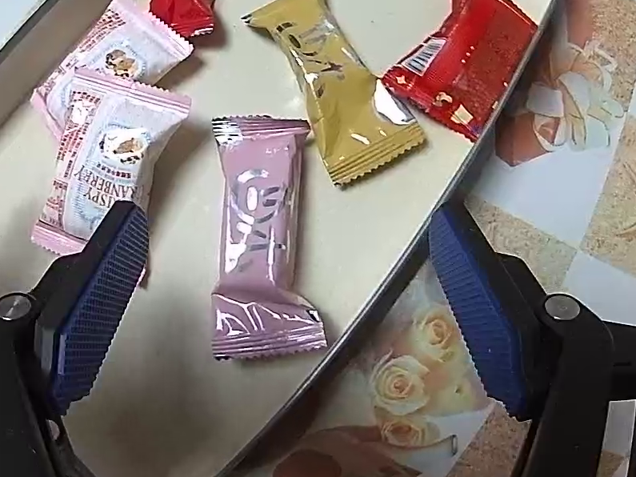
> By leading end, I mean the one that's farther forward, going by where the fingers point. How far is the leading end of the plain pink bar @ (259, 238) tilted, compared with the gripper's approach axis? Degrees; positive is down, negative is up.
-44
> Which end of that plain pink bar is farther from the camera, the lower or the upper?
the upper end
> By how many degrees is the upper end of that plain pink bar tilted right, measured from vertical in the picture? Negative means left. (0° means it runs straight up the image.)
-1
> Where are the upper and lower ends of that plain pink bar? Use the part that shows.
(257, 115) and (263, 359)
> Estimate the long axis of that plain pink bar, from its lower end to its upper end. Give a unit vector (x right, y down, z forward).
[-0.06, -0.97, 0.22]
